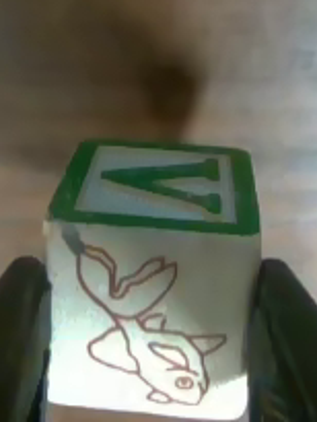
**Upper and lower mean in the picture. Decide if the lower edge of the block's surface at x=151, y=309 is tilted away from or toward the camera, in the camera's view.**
away from the camera

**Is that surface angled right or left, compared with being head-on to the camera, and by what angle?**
7 degrees left

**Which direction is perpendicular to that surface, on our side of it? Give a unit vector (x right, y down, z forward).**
[-0.08, 0.45, -0.89]

